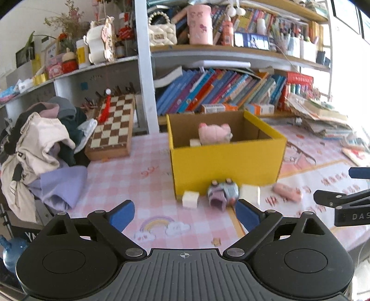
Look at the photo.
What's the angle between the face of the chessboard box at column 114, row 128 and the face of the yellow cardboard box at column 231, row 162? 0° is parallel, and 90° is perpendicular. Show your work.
Normal (right, down, forward): [0.01, -0.59, -0.81]
Other normal: [0.13, 0.47, -0.87]
Result: 65 degrees

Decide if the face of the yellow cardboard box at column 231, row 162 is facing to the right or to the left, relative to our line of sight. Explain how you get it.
Normal (right, down, forward): [0.13, 0.47, -0.87]
Result: to the right

